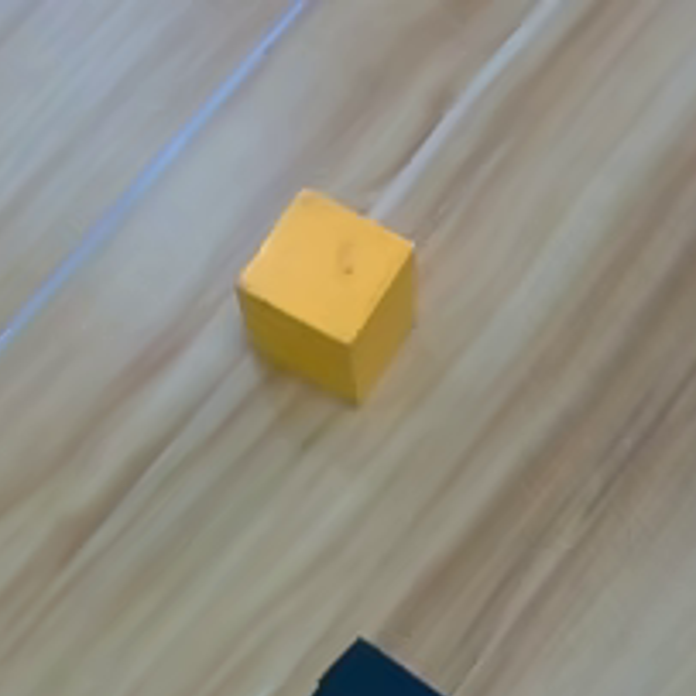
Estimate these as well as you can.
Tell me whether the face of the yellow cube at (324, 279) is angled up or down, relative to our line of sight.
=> Up
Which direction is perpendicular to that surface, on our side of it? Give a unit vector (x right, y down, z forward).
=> [-0.08, -0.49, -0.87]
